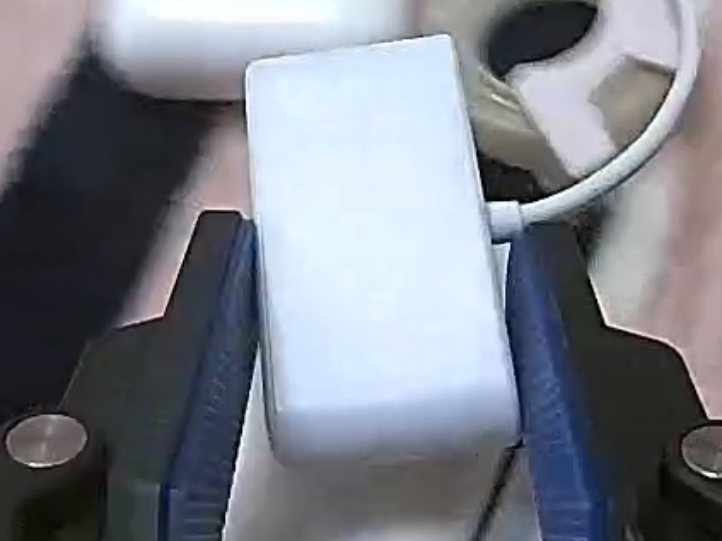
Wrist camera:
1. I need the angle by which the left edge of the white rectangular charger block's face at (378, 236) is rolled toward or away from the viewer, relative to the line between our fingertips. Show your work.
Normal (right, down, forward): [-0.07, -0.40, -0.91]
Line between the fingertips: [1.00, 0.00, 0.00]
Result: Away by 4 degrees.
